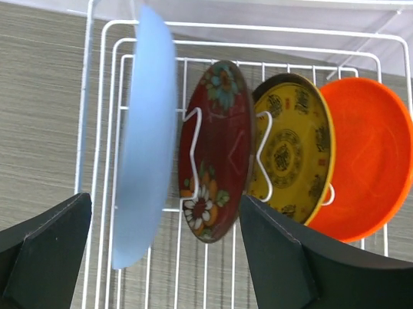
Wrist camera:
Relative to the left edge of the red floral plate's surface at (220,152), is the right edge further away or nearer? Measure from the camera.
Nearer.

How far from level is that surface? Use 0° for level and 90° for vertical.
70 degrees.

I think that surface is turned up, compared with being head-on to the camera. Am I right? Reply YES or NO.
YES

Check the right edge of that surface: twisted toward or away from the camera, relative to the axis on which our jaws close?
Toward.

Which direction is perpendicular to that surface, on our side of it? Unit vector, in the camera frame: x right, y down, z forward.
(-0.88, -0.09, -0.47)

